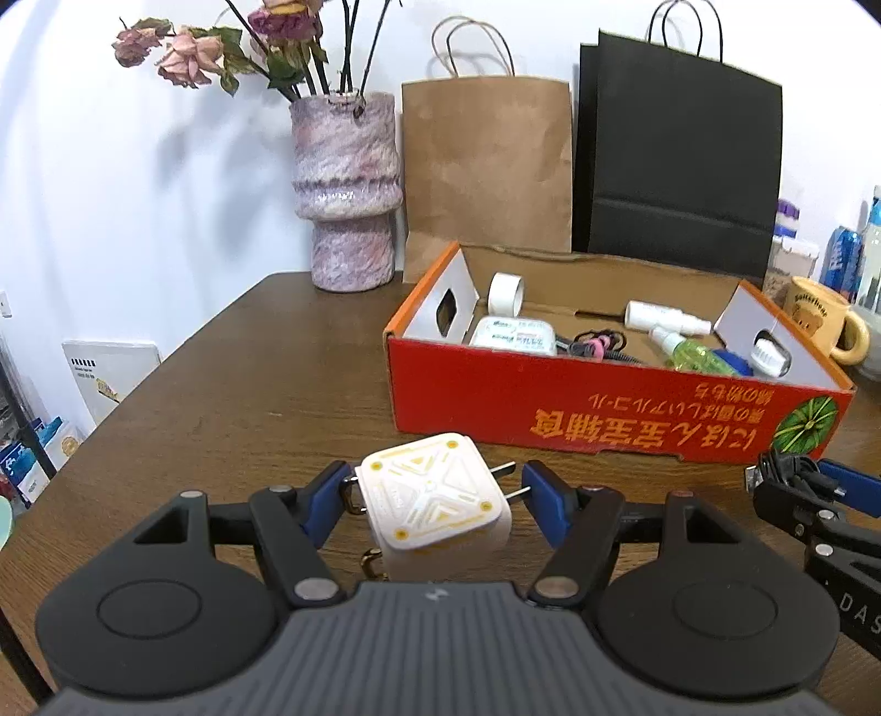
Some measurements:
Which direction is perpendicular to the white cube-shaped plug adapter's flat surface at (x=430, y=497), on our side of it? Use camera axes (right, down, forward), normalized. x=-0.04, y=-0.84, z=-0.54
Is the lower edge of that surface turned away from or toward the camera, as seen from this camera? Toward
